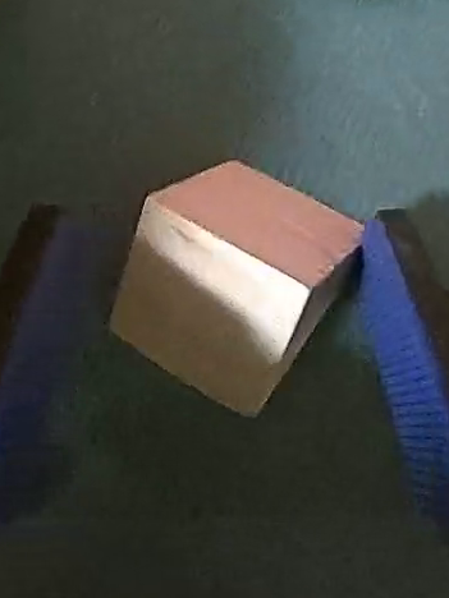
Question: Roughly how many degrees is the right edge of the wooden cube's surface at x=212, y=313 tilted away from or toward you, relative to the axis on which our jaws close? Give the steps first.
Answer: Normal (right, down, forward): x=-0.49, y=0.43, z=-0.75
Line between the fingertips: x=1.00, y=0.00, z=0.02
Result: Toward by 31 deg

